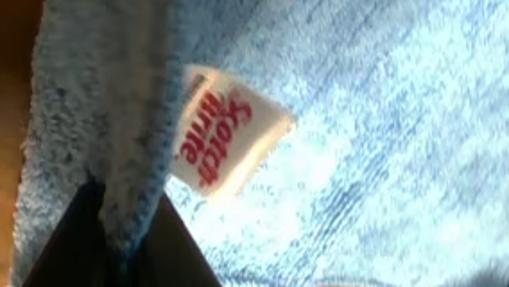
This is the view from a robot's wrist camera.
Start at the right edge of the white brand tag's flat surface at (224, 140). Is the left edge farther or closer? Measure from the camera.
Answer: Closer
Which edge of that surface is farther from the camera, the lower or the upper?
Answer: Lower
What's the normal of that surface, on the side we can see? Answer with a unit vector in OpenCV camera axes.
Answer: x=0.55, y=0.55, z=-0.63
